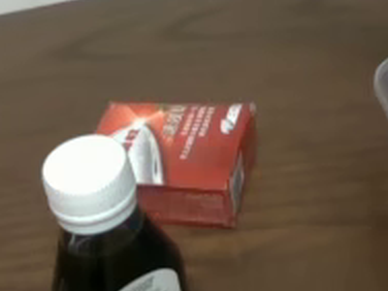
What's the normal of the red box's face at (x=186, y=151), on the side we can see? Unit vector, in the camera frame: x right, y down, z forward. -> (-0.14, -0.68, -0.72)
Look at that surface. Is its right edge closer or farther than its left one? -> Closer.
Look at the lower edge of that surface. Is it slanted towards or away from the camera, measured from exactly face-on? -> Towards.
